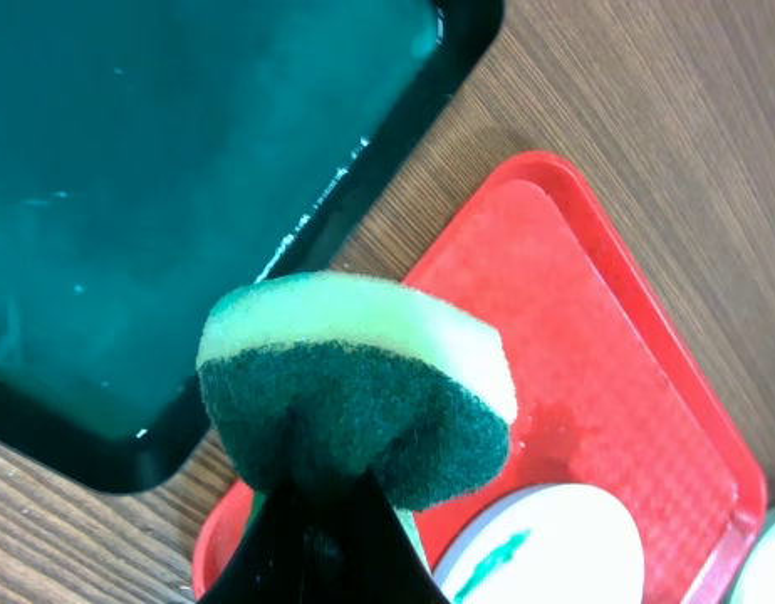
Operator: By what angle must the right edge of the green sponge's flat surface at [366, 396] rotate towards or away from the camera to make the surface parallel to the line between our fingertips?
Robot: turn it 1° away from the camera
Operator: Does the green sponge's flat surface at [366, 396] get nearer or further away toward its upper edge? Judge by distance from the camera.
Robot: nearer
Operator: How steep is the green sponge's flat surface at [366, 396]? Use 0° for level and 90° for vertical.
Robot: 38°
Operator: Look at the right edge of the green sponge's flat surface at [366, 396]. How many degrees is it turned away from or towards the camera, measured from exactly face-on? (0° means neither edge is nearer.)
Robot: 2° away from the camera
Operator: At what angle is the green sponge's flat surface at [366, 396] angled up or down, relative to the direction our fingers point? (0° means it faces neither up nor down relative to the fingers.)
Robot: 12° down
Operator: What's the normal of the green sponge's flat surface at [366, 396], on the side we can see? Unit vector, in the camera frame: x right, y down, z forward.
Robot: (0.06, 0.61, -0.79)
